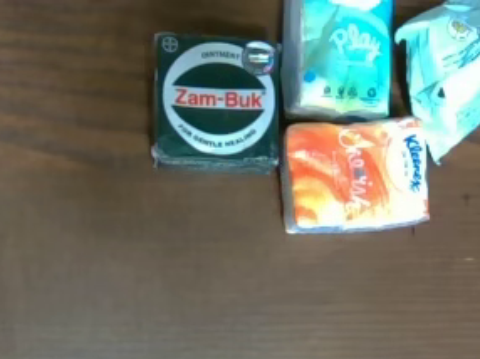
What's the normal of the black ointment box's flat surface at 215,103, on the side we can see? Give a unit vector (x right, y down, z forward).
(0.15, -0.20, -0.97)
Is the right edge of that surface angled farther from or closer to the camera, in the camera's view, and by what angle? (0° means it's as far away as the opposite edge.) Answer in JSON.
{"direction": "farther", "degrees": 6}
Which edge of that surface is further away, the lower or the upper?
the upper edge
